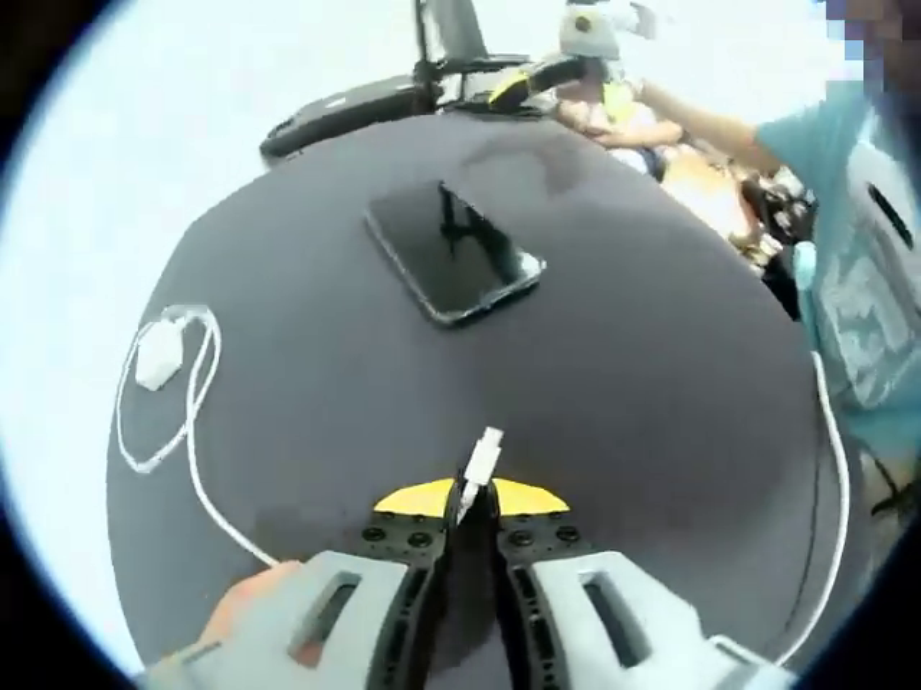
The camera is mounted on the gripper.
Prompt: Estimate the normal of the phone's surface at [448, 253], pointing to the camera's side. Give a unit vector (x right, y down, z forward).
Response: [-0.12, -0.53, -0.84]

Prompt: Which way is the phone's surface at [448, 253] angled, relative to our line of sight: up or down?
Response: Up.

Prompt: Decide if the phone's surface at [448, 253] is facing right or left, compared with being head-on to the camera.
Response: Left.

